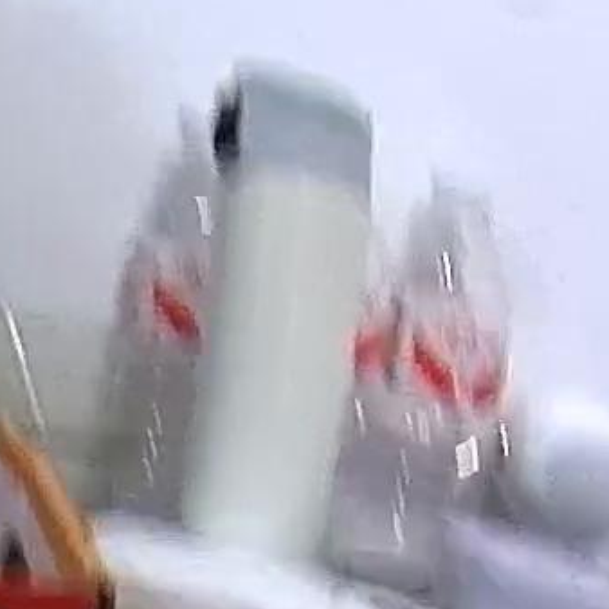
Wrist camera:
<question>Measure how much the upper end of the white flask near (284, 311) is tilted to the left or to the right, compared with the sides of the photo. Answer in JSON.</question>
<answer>{"direction": "right", "degrees": 7}</answer>
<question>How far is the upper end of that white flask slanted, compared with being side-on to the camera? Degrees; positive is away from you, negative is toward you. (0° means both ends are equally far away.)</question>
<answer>-2</answer>
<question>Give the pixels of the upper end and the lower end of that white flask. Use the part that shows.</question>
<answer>(305, 74) and (249, 550)</answer>
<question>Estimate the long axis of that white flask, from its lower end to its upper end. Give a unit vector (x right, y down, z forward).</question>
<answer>x=0.18, y=-0.98, z=-0.02</answer>
